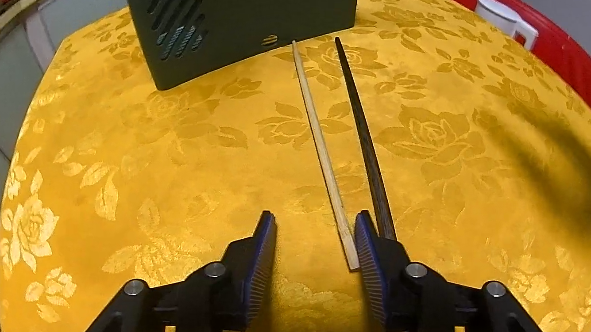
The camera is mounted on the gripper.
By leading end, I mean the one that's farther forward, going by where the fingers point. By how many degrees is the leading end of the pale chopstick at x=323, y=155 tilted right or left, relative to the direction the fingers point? left by 13°
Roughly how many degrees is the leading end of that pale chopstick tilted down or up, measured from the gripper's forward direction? up by 36°
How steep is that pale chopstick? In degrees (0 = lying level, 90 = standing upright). 1°
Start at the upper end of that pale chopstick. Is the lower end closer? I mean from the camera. yes
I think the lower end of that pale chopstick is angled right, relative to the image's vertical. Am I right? yes
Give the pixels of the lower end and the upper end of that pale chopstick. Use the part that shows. x=354, y=270 and x=291, y=41
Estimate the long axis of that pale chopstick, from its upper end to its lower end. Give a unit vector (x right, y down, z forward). [0.15, 0.80, -0.59]
